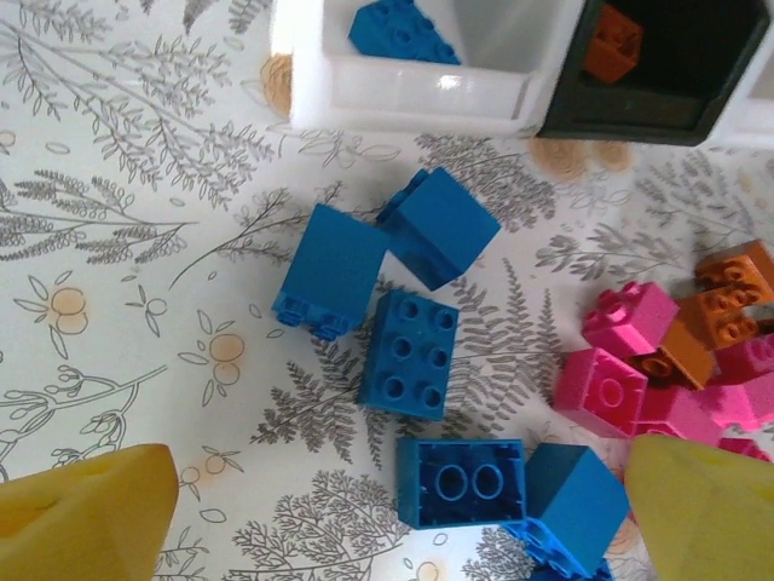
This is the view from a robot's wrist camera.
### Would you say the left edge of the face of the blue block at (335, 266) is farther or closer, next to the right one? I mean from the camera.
Closer.

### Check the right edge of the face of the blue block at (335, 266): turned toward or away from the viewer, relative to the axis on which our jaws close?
Away.

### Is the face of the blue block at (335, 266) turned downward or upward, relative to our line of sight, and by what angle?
17° up.

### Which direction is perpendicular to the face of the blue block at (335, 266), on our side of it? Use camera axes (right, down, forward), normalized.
x=0.33, y=-0.24, z=-0.91

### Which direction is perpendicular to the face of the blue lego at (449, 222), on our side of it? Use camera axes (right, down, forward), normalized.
x=0.32, y=-0.24, z=-0.92

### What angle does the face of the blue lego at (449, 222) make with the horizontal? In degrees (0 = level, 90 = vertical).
1°.

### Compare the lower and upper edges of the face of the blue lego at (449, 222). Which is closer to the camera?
Lower.

